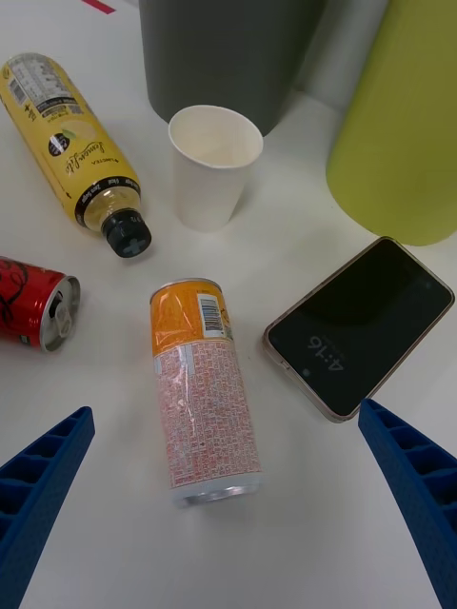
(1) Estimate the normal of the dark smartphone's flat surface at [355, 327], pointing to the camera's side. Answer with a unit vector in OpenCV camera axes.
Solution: [0.19, -0.49, -0.85]
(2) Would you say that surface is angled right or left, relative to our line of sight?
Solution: Right
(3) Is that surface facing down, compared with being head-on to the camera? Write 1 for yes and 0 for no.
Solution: 0
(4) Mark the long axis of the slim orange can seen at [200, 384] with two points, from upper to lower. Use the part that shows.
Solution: [181, 280] and [220, 498]
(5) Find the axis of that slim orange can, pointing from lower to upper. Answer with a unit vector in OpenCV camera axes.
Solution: [-0.20, -0.86, 0.46]
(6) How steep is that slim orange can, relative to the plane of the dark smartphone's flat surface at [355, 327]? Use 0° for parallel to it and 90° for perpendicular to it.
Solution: 1 deg
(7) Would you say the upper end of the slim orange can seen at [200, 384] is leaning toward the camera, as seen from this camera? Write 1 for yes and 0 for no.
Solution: 0
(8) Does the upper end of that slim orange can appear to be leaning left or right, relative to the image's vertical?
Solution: Left
